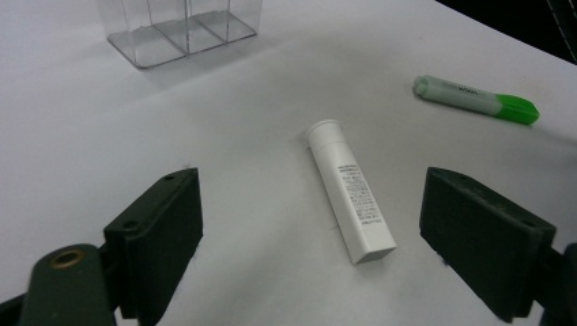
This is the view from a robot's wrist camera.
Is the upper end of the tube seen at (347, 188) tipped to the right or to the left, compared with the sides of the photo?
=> To the left
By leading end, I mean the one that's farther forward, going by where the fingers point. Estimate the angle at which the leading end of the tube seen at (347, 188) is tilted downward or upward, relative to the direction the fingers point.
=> 38° upward
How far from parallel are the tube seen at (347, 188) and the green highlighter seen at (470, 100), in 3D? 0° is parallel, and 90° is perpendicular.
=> 66°
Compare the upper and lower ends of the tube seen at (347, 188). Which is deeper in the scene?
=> The upper end
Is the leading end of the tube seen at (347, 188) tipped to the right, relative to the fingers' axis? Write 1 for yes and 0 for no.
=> 0
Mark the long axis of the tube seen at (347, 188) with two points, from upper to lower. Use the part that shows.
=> (317, 123) and (379, 257)
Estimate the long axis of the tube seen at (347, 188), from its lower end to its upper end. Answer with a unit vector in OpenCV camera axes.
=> x=-0.28, y=-0.79, z=0.54
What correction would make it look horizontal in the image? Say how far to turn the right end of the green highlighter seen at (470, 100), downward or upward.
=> Turn it 13° upward
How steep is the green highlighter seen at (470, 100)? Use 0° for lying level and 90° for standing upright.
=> 1°
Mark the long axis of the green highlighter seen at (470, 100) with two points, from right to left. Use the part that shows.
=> (539, 116) and (413, 86)
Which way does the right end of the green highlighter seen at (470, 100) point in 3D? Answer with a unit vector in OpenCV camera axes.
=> x=0.98, y=0.21, z=0.07
